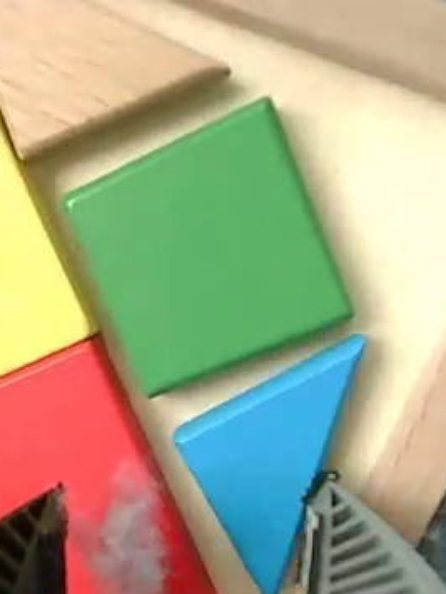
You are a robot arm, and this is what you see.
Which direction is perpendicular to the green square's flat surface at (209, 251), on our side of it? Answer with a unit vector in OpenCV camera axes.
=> [-0.04, 0.08, -1.00]
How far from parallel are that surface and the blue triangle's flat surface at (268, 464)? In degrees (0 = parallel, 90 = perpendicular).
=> 1°.
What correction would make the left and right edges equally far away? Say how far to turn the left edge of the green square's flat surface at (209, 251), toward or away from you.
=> Turn it 3° toward me.
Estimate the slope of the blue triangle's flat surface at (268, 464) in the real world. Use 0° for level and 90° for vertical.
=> 2°.
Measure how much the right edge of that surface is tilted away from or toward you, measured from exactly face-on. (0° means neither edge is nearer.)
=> 0°.
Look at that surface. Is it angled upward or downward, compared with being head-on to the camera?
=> Down.
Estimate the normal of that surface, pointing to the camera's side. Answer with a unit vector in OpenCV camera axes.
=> [-0.06, 0.11, -0.99]
